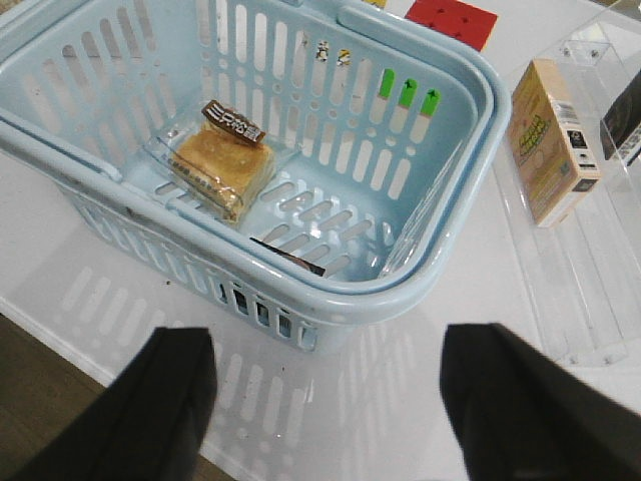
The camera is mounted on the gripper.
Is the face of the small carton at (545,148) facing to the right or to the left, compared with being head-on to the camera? To the left.
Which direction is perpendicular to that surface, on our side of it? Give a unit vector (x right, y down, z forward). x=-0.99, y=-0.02, z=-0.13
